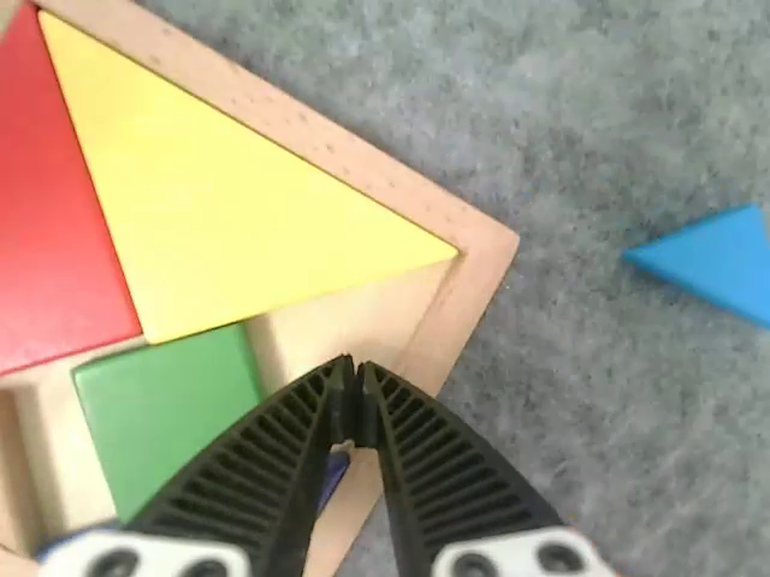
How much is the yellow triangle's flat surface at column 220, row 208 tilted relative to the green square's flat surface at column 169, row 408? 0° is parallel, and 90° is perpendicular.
2 deg
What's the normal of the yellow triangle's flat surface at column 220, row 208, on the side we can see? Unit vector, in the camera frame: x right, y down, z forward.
(0.11, 0.08, -0.99)
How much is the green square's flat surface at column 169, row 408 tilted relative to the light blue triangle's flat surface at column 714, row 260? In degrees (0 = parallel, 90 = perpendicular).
2 deg
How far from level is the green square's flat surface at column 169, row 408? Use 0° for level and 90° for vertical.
1 deg
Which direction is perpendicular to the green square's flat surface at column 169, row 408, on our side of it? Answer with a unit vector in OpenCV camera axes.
(0.14, 0.06, -0.99)
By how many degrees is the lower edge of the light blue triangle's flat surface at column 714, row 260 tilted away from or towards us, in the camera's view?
4 deg away
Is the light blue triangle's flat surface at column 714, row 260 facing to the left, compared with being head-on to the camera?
No
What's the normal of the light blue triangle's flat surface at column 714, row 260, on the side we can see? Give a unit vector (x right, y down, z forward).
(0.15, 0.10, -0.98)
